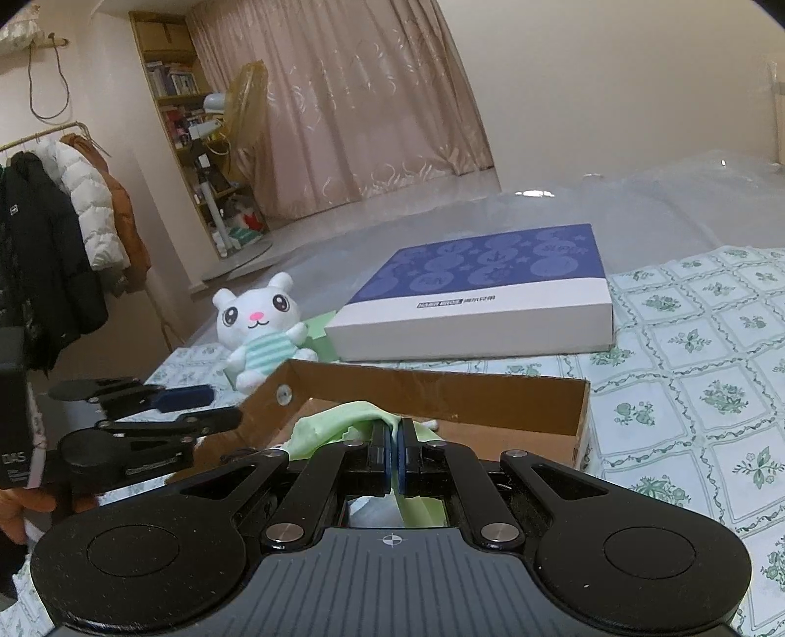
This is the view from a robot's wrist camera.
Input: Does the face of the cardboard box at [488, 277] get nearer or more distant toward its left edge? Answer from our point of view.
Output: More distant
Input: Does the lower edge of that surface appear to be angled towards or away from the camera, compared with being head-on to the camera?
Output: Towards
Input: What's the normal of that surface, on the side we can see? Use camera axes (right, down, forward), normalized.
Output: [-0.32, -0.85, -0.43]
